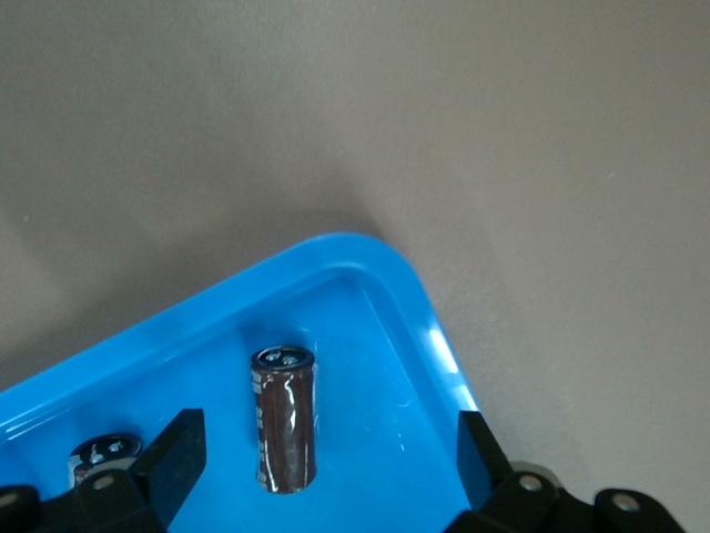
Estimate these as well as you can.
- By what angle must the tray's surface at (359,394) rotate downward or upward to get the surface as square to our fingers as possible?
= turn it up by 7°
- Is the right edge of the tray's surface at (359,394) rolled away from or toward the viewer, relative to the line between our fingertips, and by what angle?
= away by 4°
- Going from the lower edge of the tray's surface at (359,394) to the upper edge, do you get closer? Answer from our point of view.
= yes
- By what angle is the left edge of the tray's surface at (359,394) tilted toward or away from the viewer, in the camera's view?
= toward by 4°
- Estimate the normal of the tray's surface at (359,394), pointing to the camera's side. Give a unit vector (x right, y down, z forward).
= [0.05, 0.20, -0.98]
